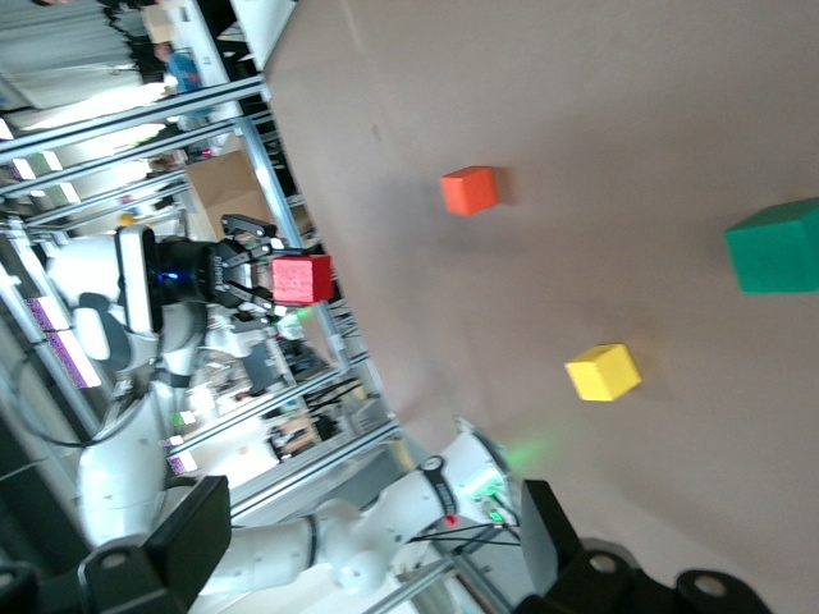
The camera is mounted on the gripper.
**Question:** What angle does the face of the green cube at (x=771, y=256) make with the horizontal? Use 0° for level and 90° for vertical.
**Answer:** 3 degrees

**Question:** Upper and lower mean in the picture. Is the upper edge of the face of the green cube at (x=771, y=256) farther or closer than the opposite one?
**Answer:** closer

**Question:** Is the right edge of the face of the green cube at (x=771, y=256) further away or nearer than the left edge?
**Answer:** nearer

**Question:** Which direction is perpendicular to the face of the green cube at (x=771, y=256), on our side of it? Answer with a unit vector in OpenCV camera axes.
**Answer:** (-0.82, 0.42, -0.39)

